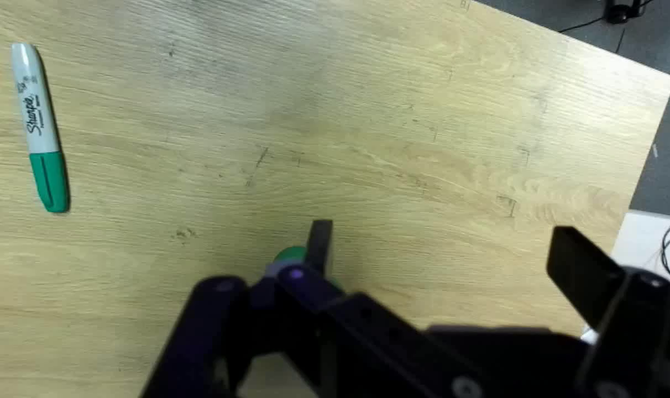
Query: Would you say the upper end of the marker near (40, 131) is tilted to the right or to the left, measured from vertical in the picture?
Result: to the left
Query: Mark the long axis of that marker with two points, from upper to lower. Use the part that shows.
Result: (21, 43) and (58, 212)
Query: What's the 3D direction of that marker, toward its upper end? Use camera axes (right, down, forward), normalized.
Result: [-0.05, -0.97, -0.22]
